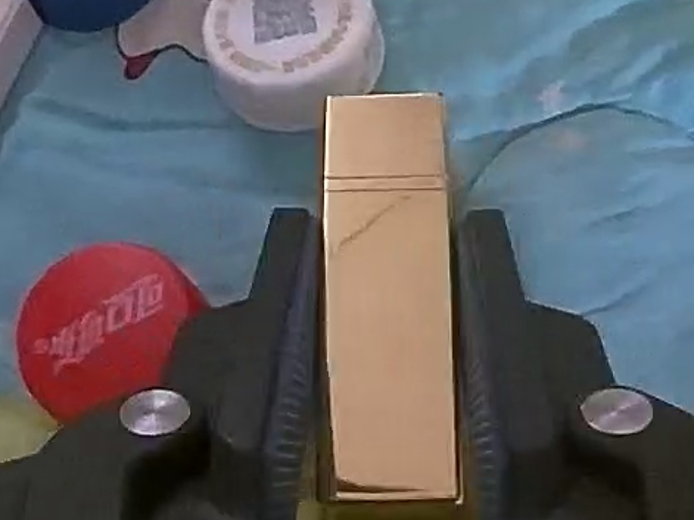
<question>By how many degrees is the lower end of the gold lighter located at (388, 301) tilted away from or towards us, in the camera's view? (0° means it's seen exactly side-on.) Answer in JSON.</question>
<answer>{"direction": "towards", "degrees": 19}</answer>
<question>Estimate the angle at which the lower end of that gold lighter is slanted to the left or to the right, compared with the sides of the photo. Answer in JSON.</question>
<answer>{"direction": "right", "degrees": 2}</answer>
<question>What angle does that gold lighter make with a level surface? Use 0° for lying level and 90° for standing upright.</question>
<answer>2°</answer>
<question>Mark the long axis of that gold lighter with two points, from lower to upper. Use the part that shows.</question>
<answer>(395, 506) and (381, 94)</answer>
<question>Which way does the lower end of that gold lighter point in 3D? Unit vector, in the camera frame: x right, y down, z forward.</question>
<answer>x=0.01, y=0.94, z=-0.35</answer>
